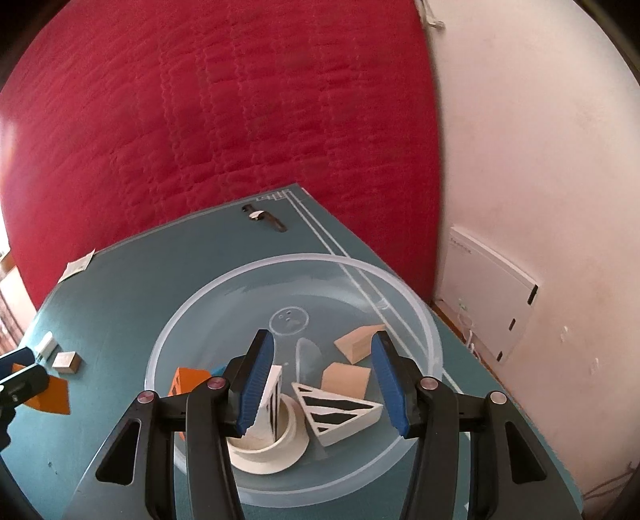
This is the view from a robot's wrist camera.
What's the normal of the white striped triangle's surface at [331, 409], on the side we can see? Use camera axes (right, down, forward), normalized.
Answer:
(-0.13, -0.83, -0.54)
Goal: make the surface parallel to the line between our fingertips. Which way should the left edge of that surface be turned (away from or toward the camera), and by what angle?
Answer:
Turn it toward the camera by 7 degrees
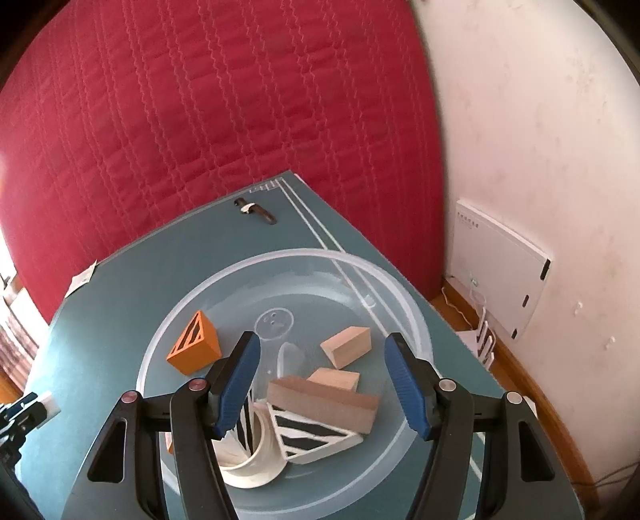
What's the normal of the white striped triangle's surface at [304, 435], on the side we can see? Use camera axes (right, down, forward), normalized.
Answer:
(-0.21, -0.76, -0.61)
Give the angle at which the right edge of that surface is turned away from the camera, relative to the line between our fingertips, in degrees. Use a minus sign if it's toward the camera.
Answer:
-12
